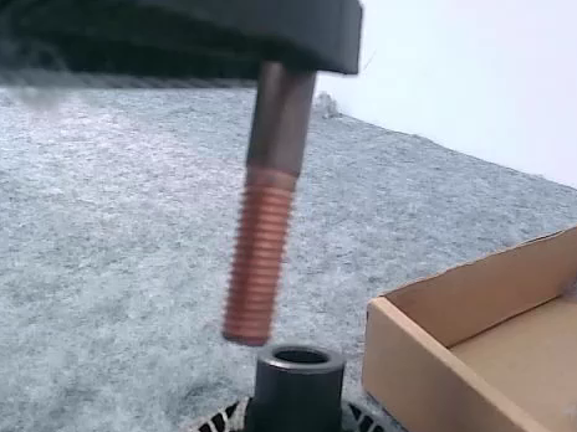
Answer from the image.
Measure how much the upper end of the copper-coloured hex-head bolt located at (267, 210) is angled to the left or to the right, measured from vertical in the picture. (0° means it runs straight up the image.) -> To the right by 9 deg.
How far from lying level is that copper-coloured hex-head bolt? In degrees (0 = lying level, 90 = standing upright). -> 69 deg.
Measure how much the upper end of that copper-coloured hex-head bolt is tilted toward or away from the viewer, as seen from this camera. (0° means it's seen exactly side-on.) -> Toward the viewer by 6 deg.
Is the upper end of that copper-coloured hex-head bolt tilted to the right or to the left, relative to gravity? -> To the right.
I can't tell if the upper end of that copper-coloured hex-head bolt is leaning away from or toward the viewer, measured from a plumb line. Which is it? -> Away from the viewer.
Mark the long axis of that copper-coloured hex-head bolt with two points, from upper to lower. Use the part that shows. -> (289, 65) and (246, 344)
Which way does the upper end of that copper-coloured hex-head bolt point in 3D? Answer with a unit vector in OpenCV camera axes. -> [0.17, -0.98, -0.10]
